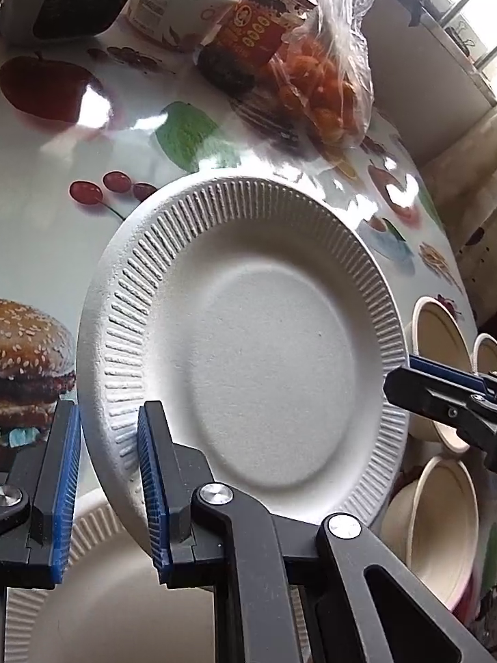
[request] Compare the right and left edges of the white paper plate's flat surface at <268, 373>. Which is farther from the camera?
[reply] The right edge.
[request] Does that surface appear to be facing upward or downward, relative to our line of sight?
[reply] Upward.
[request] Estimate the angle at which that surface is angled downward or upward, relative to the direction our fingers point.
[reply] 33° upward.
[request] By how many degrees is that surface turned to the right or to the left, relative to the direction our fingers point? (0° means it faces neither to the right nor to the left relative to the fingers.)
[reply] 21° to the right.
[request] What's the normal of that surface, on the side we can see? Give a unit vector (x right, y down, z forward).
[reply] x=0.61, y=-0.24, z=-0.75
